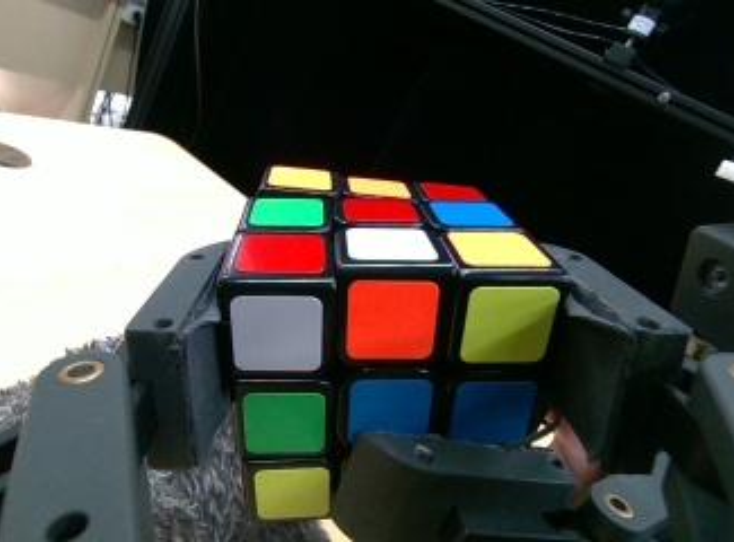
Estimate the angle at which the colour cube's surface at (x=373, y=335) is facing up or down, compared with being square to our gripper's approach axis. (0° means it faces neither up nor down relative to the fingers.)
Down by 3 deg

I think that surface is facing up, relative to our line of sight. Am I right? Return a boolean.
False

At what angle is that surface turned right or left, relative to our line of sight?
Right by 4 deg

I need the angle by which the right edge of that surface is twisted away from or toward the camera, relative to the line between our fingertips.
Toward by 1 deg

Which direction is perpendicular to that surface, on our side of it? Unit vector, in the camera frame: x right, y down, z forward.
x=0.06, y=0.34, z=-0.94

